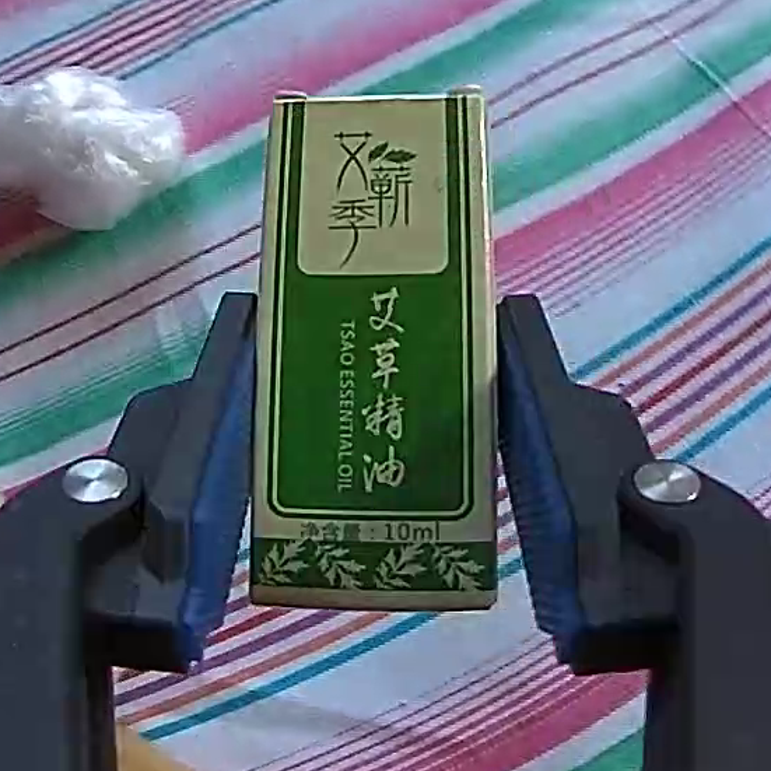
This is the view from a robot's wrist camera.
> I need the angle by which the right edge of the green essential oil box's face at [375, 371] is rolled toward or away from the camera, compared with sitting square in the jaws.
6° toward
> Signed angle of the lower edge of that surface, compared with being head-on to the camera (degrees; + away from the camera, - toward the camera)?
-8
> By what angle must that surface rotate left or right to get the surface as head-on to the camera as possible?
turn it 6° right
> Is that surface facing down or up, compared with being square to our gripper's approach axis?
up
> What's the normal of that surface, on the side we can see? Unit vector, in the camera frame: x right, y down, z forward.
x=-0.10, y=-0.12, z=-0.99
